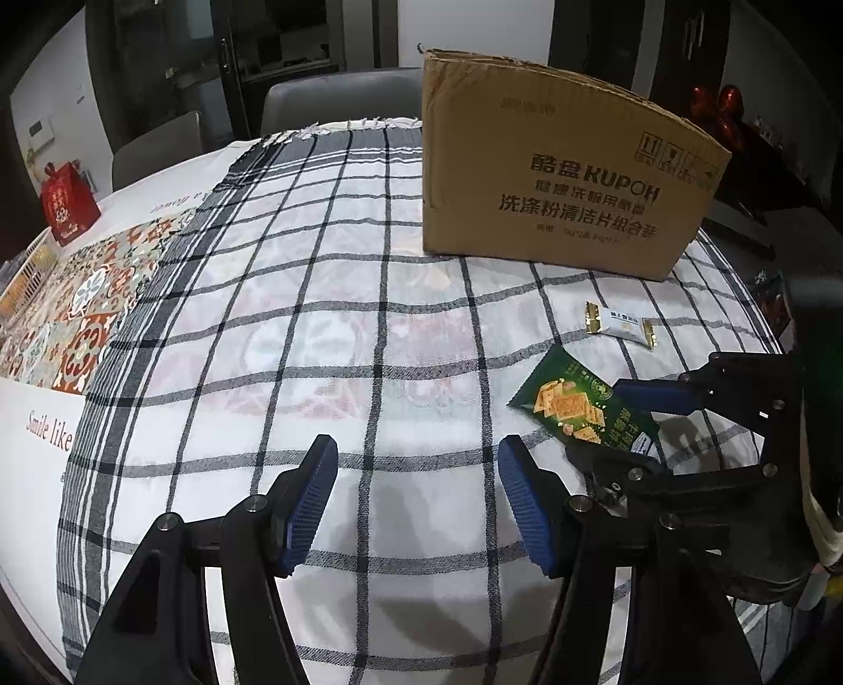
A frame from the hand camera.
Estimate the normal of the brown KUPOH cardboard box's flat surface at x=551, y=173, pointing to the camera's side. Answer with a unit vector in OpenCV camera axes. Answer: x=-0.04, y=0.82, z=-0.57
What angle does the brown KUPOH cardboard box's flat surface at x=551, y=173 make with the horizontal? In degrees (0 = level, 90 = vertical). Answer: 88 degrees.
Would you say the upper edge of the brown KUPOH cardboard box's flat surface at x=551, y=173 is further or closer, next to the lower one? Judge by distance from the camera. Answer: Closer.
